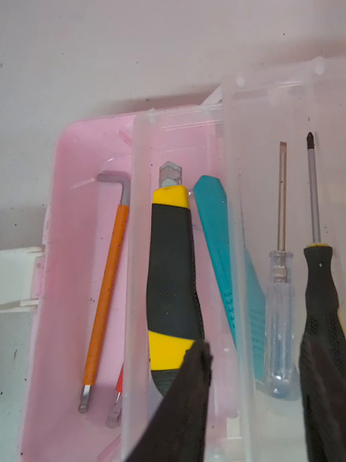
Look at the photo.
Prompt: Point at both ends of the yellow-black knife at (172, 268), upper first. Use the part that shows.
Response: (170, 162) and (174, 394)

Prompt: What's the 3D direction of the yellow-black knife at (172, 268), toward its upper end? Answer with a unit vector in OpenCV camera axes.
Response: (-0.04, -0.97, 0.24)

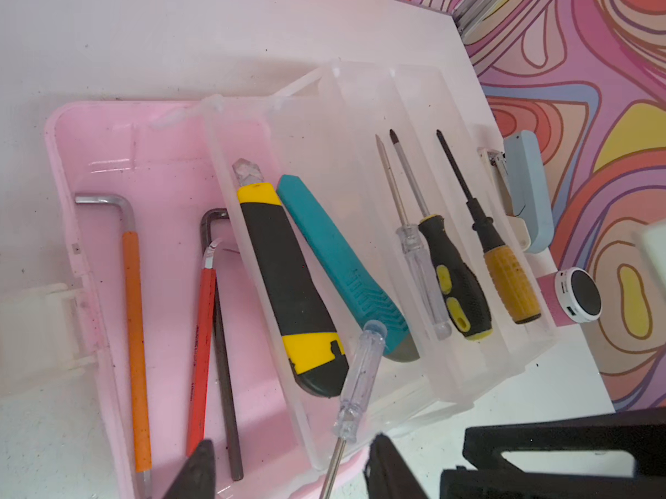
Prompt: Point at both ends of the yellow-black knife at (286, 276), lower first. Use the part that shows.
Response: (332, 398) and (242, 158)

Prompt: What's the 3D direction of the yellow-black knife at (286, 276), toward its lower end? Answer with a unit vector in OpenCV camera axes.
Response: (0.40, 0.90, -0.20)

